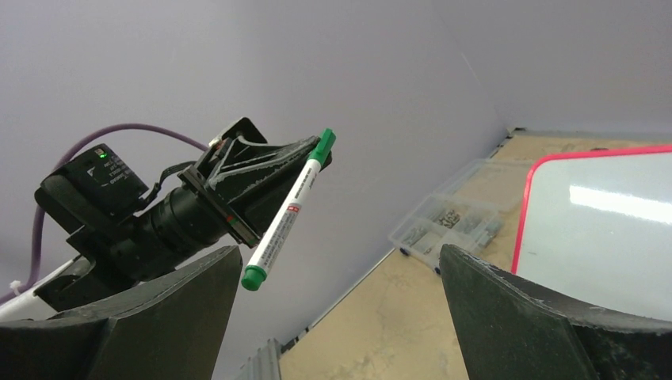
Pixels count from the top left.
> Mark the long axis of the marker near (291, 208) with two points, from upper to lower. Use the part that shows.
(332, 130) and (247, 289)
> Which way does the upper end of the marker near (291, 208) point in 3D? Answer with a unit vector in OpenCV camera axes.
[0.24, -0.60, 0.76]
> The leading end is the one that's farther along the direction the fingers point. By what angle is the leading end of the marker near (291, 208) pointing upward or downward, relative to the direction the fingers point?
down by 8 deg
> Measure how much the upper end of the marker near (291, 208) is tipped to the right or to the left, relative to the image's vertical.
right by 28 deg
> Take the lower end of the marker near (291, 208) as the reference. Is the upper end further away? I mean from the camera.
yes
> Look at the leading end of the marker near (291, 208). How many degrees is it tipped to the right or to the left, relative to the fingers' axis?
right by 14 deg
